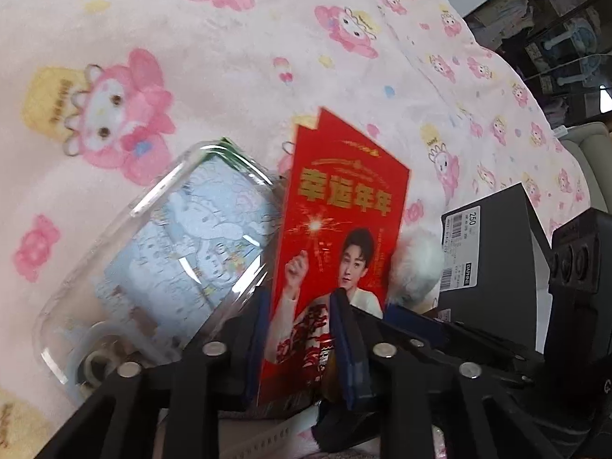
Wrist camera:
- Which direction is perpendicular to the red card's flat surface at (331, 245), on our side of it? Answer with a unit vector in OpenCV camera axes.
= (0.60, 0.08, -0.80)
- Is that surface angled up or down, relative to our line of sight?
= down
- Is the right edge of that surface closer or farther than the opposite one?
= farther
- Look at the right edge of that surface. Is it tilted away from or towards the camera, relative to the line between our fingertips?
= away
